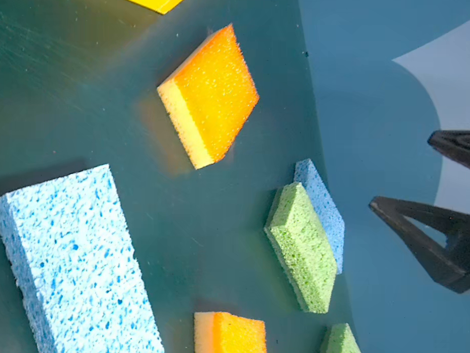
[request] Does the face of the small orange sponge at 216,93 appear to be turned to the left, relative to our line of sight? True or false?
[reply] false
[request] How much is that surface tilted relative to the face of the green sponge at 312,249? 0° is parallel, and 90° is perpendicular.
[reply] 2 degrees
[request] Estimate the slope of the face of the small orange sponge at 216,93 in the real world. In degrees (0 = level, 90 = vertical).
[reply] 2 degrees
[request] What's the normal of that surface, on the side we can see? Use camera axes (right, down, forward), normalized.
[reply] [0.89, -0.19, -0.40]
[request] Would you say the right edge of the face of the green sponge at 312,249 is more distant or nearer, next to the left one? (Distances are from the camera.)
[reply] more distant
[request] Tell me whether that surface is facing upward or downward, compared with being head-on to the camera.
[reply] up
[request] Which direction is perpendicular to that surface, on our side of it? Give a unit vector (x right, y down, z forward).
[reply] [0.89, -0.23, -0.40]
